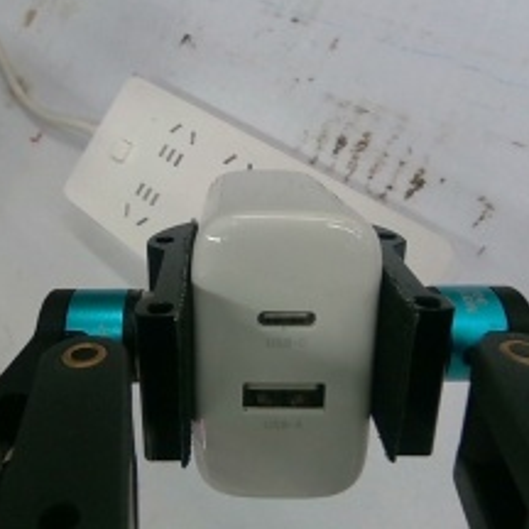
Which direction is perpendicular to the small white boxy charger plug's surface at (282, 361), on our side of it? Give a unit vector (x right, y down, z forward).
[0.08, 0.30, -0.95]
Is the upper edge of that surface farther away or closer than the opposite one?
closer
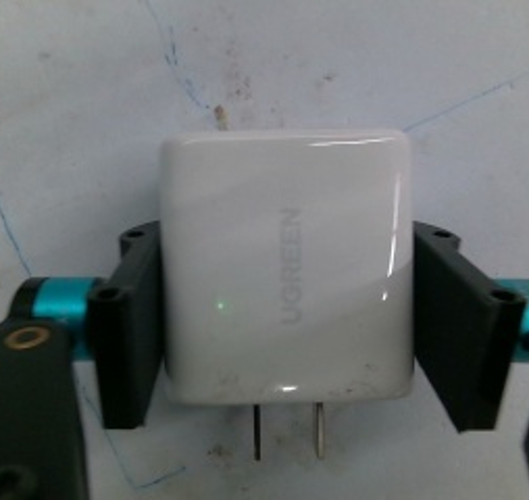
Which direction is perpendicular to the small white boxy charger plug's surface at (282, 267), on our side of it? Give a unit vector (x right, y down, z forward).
[0.05, 0.04, -1.00]
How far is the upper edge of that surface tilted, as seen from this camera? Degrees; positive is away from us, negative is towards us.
-4
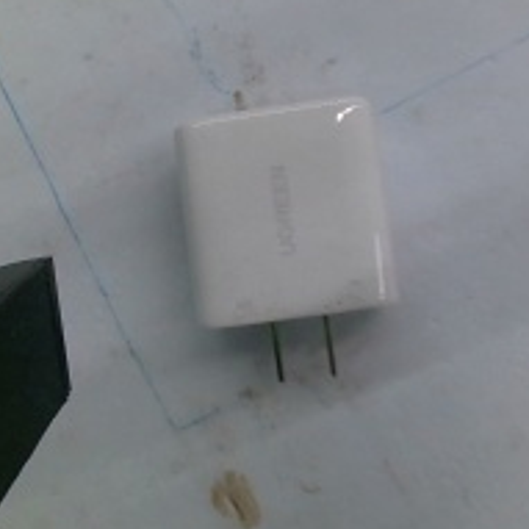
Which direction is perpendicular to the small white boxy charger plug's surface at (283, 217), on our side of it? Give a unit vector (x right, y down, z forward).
[-0.12, -0.05, -0.99]
